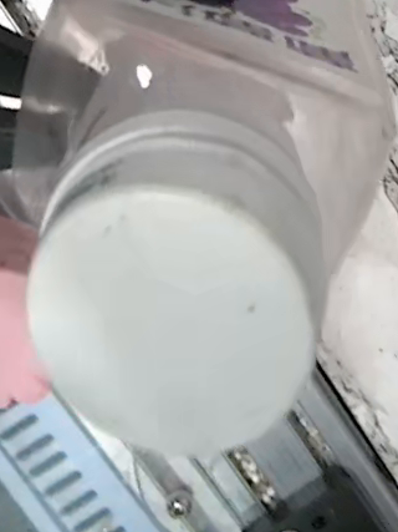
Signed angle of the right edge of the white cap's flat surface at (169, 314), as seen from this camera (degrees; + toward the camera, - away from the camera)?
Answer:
7
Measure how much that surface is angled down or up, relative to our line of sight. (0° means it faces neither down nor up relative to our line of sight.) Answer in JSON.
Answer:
{"direction": "down", "degrees": 35}
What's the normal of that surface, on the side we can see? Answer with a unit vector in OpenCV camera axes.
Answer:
x=-0.07, y=0.53, z=-0.85
